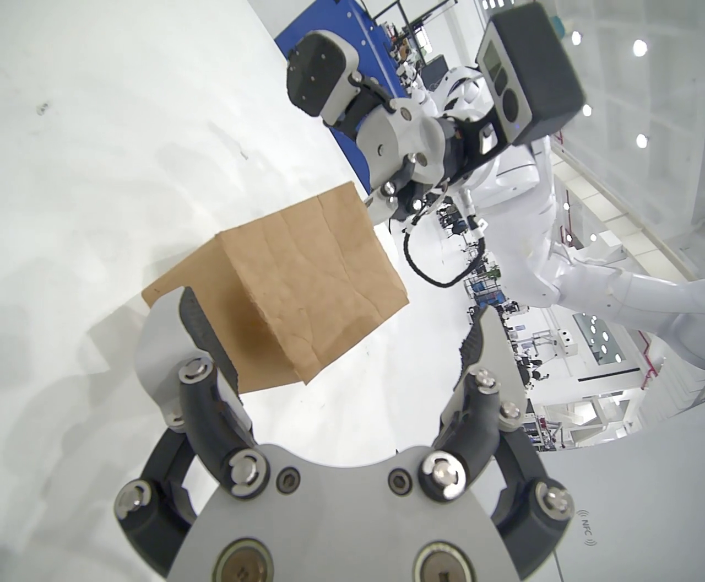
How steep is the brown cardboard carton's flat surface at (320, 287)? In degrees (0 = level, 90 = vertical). 32 degrees.
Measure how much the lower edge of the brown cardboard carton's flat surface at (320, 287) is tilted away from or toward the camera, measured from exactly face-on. 12 degrees toward.
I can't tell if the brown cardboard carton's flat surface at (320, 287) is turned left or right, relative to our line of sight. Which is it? Right.
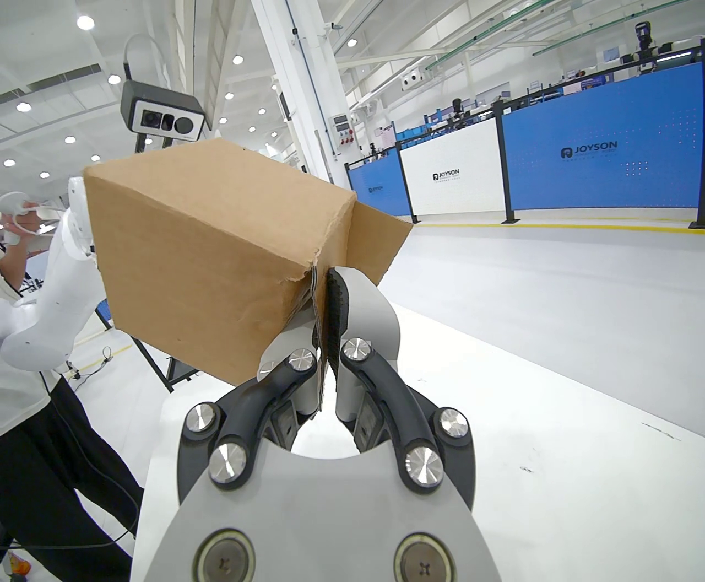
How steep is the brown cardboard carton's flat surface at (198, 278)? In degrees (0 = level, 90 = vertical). 84 degrees.
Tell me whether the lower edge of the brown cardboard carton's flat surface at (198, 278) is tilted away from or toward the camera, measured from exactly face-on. Away.
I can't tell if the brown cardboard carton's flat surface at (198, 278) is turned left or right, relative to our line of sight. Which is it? Left.
